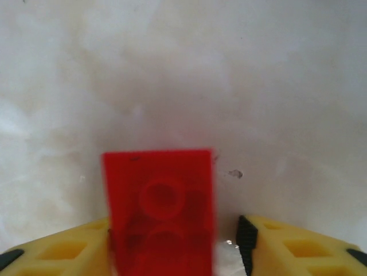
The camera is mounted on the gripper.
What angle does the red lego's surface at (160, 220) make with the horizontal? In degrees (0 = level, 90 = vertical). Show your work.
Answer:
Normal (right, down, forward): [0.02, 0.06, -1.00]
Up: [-0.06, 0.19, -0.98]
Result: 9 deg
